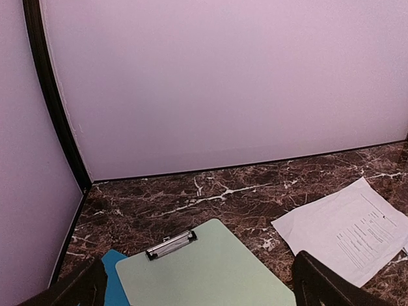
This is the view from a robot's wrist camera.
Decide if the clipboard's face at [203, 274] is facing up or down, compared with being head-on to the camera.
up
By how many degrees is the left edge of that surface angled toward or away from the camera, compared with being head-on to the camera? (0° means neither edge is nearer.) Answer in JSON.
{"direction": "away", "degrees": 3}
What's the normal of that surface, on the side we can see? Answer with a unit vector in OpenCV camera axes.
[-0.05, -0.86, -0.51]
